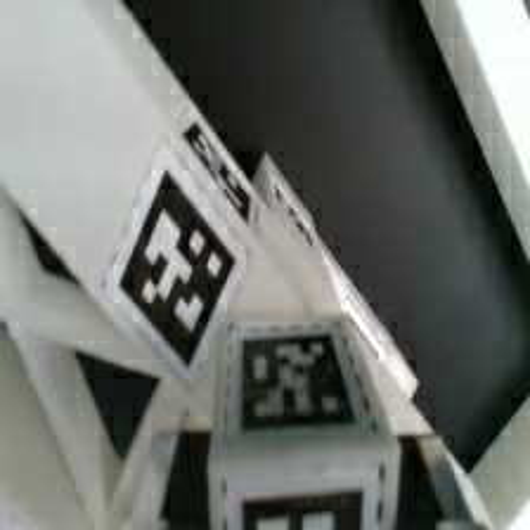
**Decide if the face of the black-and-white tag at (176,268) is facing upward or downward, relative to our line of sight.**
Down.

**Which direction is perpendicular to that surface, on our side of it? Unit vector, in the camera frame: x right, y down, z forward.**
(0.05, 0.30, -0.95)

